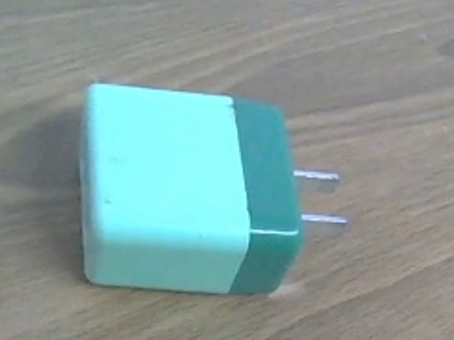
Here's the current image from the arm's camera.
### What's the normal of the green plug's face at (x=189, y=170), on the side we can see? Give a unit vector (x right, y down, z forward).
x=0.21, y=-0.61, z=-0.77

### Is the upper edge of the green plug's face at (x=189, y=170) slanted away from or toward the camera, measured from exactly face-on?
Away.

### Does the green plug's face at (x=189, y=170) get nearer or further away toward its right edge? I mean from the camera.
Further away.

